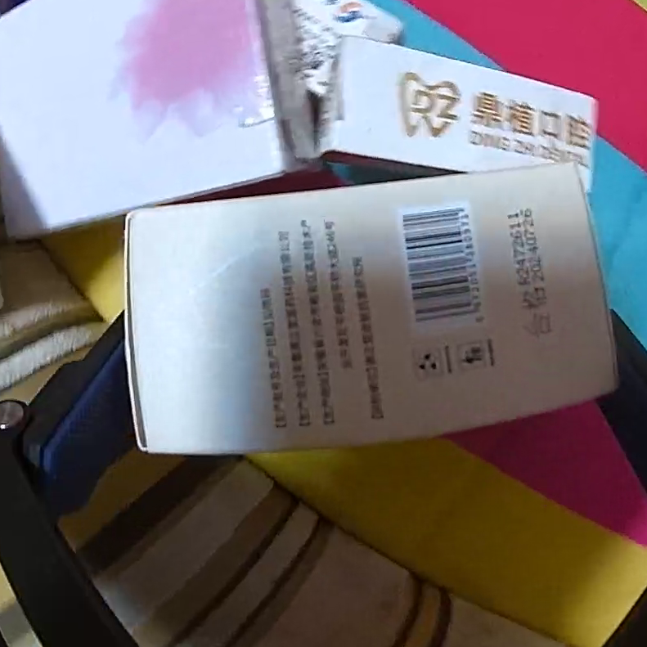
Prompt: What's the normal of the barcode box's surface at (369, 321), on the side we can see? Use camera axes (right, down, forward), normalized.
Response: x=-0.07, y=-0.02, z=-1.00

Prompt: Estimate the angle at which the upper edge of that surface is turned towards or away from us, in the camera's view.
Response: Away from us by 1°

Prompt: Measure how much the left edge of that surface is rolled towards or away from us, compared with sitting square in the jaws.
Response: Towards us by 1°

